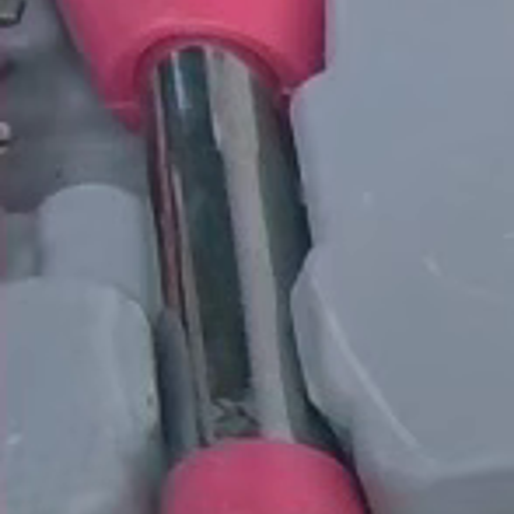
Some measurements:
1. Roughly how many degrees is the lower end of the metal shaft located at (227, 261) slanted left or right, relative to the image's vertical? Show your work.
Ends: lower (238, 459); upper (215, 47)
Result: Right by 3 degrees
